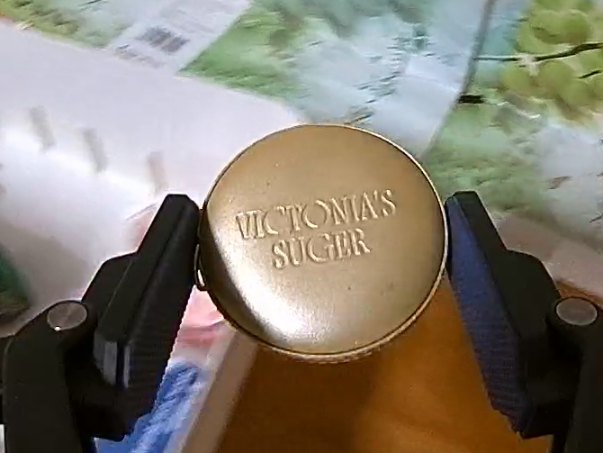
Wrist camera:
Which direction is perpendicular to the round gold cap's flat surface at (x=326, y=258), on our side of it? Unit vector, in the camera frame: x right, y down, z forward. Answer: (-0.04, -0.24, -0.97)
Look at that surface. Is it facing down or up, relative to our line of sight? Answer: up
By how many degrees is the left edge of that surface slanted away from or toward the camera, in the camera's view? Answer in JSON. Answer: {"direction": "none", "degrees": 0}
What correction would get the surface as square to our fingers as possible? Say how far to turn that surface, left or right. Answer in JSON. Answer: {"turn": "right", "degrees": 1}
